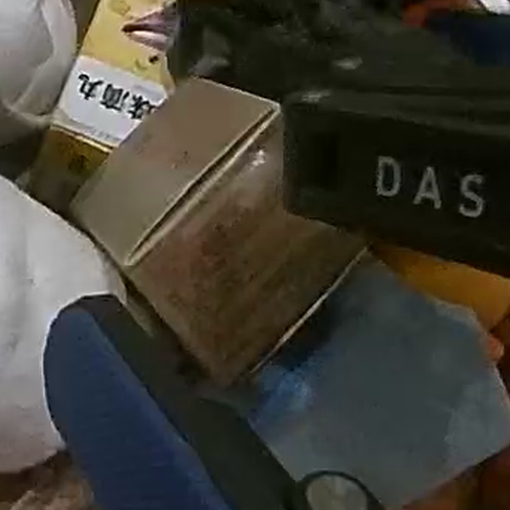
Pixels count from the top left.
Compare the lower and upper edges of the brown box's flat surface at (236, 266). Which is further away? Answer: lower
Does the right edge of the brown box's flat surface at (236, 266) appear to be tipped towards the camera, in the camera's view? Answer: no
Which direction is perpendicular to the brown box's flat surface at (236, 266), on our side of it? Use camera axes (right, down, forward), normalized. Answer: [0.45, 0.31, -0.84]
